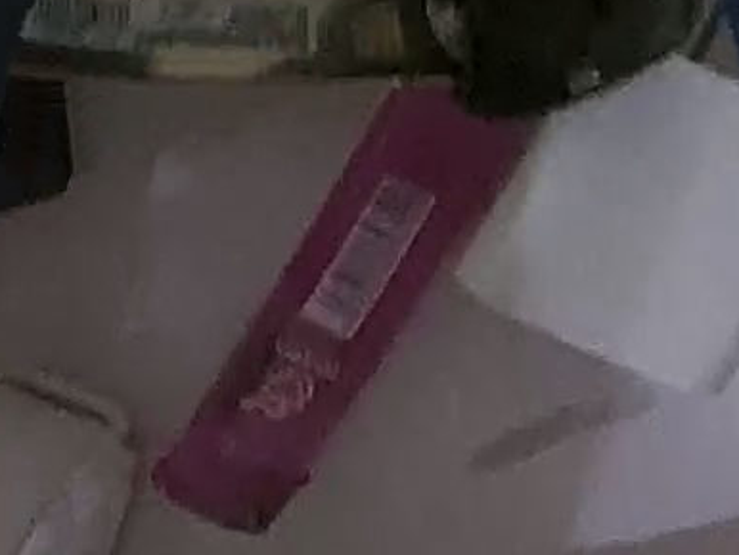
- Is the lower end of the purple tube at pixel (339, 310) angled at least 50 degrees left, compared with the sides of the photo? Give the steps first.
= Ends: lower (199, 518); upper (468, 91)
Result: nope
